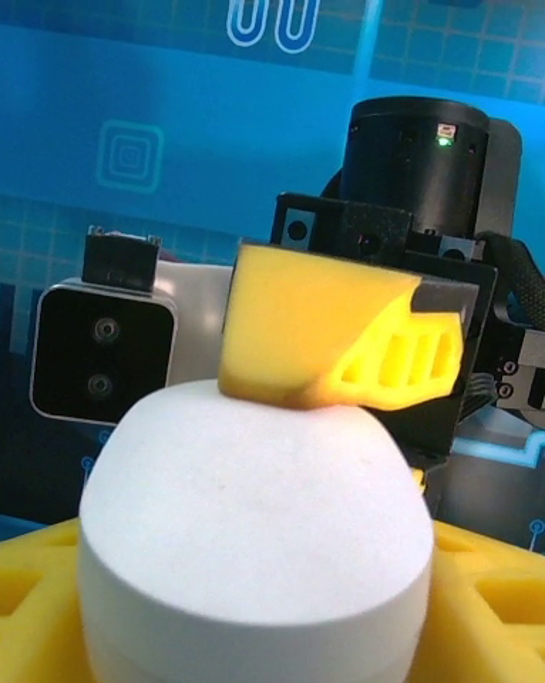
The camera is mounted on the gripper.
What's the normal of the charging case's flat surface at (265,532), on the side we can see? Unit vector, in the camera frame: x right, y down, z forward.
(0.13, -0.91, -0.40)
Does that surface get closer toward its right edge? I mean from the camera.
No
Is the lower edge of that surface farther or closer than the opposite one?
Closer
